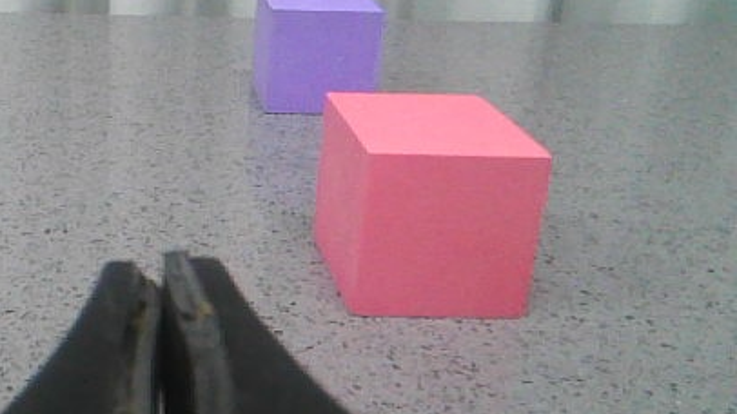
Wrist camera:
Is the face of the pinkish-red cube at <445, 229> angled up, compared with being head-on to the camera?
no
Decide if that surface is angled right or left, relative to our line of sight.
right
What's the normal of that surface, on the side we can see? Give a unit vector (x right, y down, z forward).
(0.22, 0.45, -0.87)
